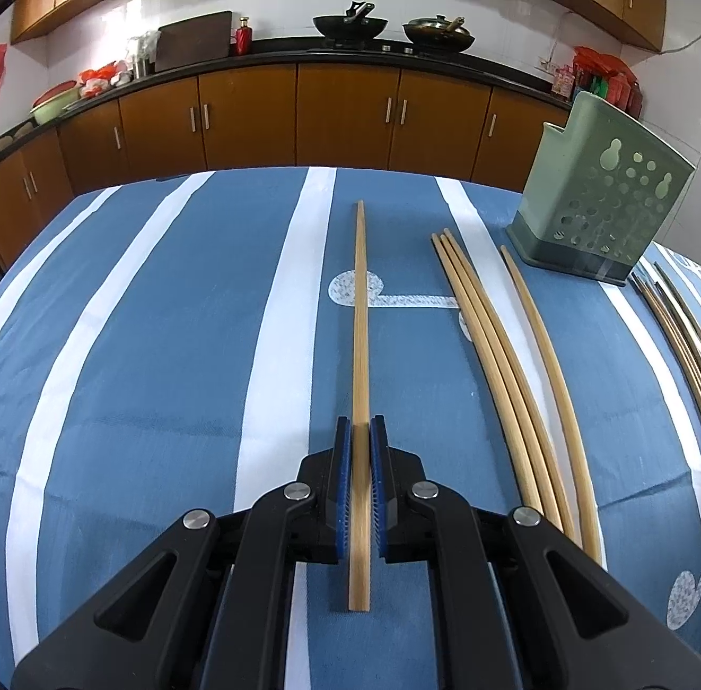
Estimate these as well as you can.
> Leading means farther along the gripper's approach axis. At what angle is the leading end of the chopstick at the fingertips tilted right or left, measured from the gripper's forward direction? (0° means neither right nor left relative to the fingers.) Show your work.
Ends: upper 361,200; lower 360,611
Axis, lower to upper (right, down, forward): (0.02, -0.77, 0.63)
Fingers: (0.02, -0.27, 0.96)
Result: 0°.
